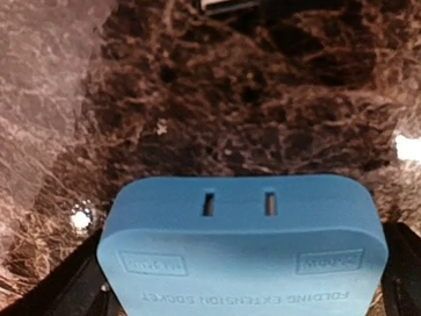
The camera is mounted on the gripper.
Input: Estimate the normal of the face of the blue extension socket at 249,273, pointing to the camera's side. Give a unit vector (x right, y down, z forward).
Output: (-0.09, 0.59, -0.80)
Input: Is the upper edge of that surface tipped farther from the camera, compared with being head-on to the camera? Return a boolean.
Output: false
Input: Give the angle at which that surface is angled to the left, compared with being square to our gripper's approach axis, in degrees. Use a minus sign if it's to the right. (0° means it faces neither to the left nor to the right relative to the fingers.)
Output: 1
